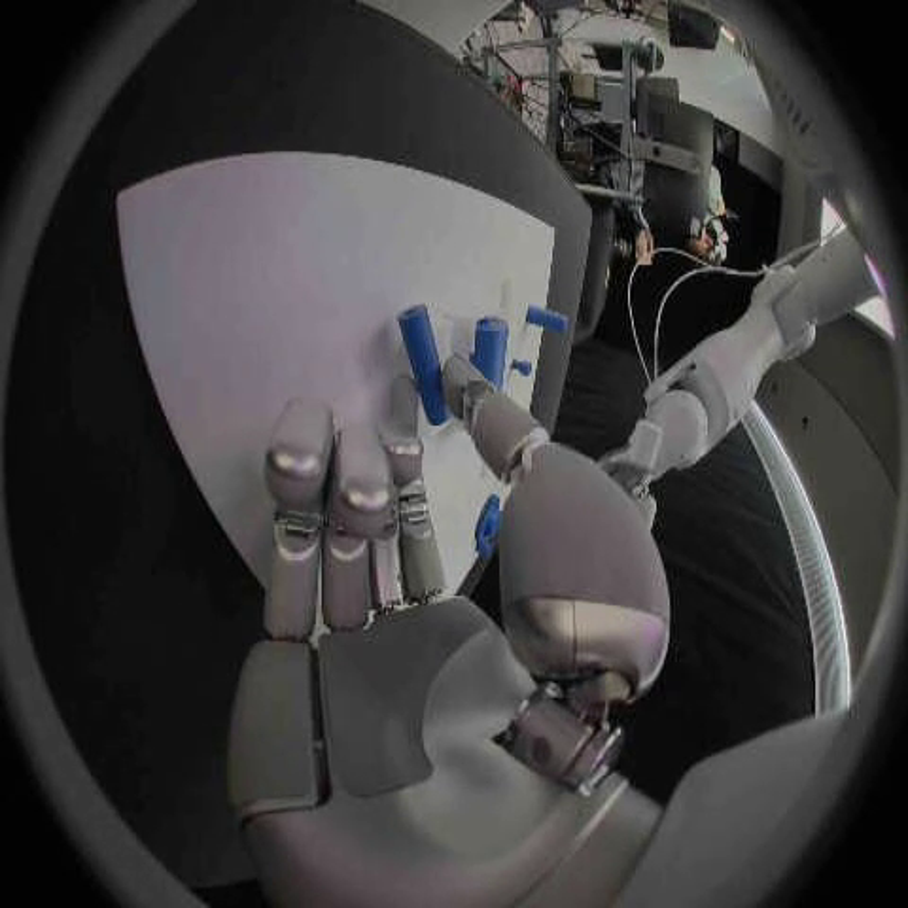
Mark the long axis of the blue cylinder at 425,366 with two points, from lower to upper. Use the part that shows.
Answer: 438,424 and 412,307
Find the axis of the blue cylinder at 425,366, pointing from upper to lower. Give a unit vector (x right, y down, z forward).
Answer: x=0.16, y=0.65, z=0.74
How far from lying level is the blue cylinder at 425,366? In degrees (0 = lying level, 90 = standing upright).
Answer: 3 deg
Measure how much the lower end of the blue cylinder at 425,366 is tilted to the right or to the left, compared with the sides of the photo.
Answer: 13 deg to the right
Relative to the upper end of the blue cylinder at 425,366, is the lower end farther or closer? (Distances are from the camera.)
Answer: Farther
